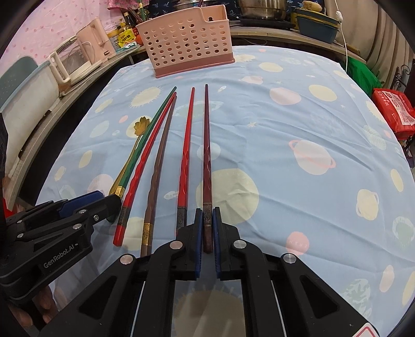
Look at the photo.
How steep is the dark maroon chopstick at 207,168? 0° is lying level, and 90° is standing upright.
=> 1 degree
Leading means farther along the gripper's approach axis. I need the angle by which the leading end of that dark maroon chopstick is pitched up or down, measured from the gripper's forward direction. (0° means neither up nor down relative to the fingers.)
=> 43 degrees up
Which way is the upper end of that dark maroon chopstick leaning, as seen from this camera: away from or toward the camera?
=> away from the camera
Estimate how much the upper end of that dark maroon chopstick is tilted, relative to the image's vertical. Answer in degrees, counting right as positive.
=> 0
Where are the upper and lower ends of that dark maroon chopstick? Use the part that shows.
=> 206,84 and 208,253
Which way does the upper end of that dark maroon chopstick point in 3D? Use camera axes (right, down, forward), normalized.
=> [-0.01, -0.82, 0.57]
